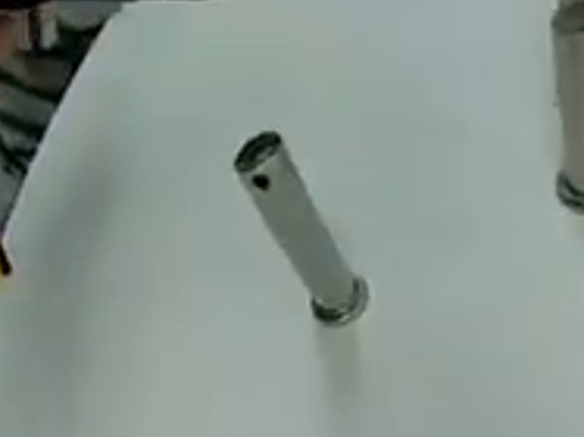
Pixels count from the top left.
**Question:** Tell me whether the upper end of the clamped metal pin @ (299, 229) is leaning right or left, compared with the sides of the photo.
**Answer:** left

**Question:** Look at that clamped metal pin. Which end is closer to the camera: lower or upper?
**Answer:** upper

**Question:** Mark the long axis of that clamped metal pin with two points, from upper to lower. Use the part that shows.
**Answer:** (248, 139) and (354, 318)

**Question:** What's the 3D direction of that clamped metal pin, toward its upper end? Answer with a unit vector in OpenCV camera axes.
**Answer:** [-0.41, -0.64, -0.65]

